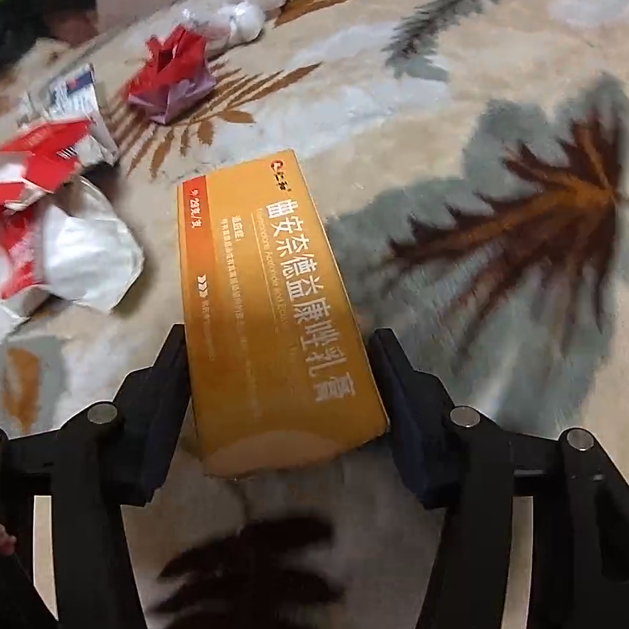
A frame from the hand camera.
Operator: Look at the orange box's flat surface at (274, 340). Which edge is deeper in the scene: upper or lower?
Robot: upper
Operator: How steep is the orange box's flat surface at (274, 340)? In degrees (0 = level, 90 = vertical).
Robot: 10 degrees
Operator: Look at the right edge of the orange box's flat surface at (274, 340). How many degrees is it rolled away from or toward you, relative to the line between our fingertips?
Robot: 10 degrees toward
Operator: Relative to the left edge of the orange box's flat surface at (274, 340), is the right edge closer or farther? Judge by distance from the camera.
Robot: closer
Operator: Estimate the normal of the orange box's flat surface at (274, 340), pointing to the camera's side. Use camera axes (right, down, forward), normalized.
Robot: (-0.09, -0.36, -0.93)
